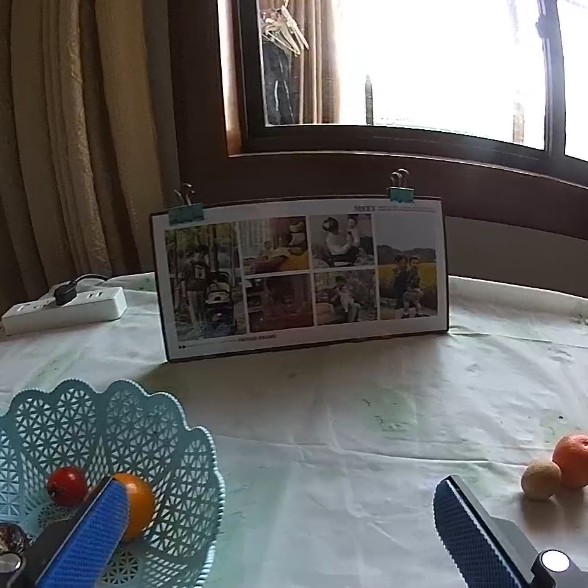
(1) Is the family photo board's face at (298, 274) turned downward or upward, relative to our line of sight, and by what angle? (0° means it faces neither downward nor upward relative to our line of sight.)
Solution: 1 degree down
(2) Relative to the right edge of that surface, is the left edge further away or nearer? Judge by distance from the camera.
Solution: Nearer
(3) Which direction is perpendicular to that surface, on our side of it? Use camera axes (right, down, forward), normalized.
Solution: (0.15, 0.07, -0.99)
